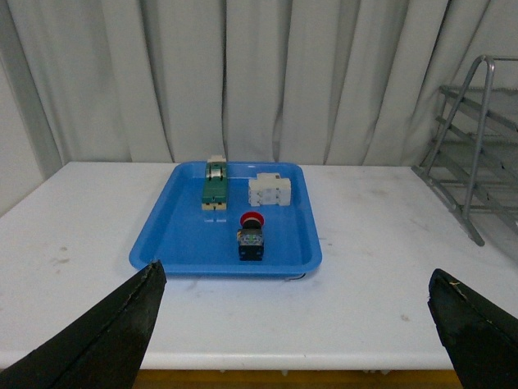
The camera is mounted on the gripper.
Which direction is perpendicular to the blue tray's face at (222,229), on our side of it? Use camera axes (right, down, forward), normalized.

x=0.00, y=-0.85, z=-0.52

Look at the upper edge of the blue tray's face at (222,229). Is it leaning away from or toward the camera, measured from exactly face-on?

away from the camera

